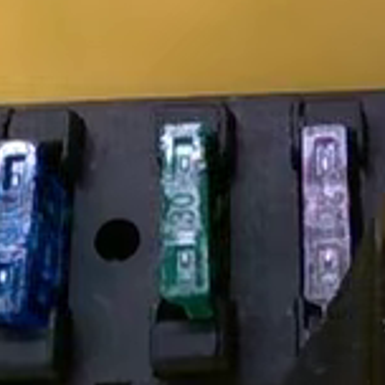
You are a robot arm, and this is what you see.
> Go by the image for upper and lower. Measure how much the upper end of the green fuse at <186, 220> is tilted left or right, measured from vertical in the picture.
0°
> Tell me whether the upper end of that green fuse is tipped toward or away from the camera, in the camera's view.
Away from the camera
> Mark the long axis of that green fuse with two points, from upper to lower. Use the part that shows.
<185, 123> and <186, 319>
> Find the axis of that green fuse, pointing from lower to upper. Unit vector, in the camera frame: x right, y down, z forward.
(-0.01, -0.90, 0.44)
